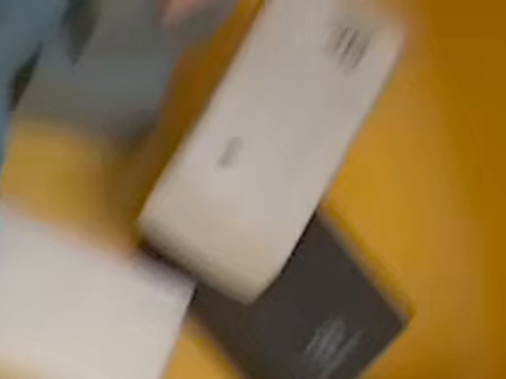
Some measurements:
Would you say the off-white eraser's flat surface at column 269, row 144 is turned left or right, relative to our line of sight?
Right

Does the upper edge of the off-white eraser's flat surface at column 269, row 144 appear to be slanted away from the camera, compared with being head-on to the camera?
Yep

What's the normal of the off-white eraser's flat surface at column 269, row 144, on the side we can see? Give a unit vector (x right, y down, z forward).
[0.52, -0.48, -0.71]

